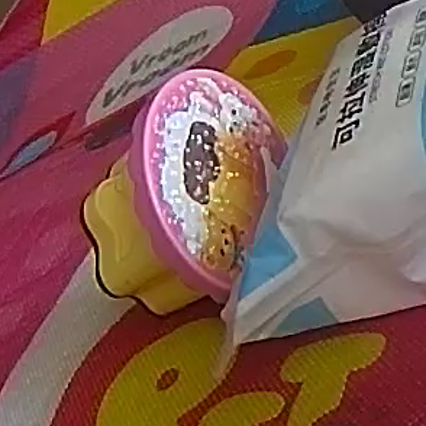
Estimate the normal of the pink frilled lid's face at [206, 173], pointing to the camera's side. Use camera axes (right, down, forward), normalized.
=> (0.52, -0.40, -0.76)
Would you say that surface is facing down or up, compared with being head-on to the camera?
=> Up.
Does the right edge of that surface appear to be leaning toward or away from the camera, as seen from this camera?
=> Away.
